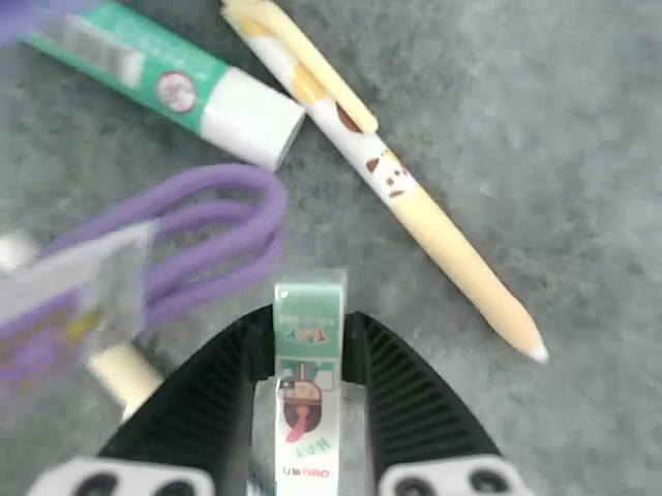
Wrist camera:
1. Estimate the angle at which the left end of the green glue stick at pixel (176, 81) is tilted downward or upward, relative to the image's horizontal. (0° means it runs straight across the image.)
28° upward
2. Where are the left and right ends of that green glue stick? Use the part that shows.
(32, 5) and (292, 144)
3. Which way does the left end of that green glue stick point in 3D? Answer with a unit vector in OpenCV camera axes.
[-0.88, -0.45, -0.13]
